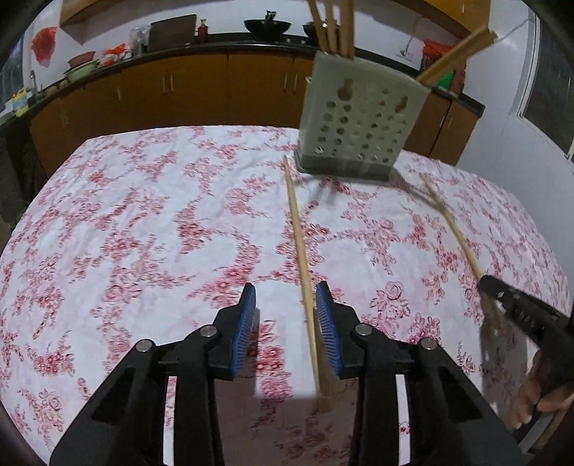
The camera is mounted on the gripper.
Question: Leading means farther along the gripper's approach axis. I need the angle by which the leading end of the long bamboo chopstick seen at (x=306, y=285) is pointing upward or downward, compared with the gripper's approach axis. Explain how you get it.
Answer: Ends: upper (x=284, y=156); lower (x=325, y=412)
Axis, lower to upper (right, down, forward): (-0.10, -0.77, 0.63)
Fingers: (-0.01, -0.27, 0.96)
Result: 35 deg up.

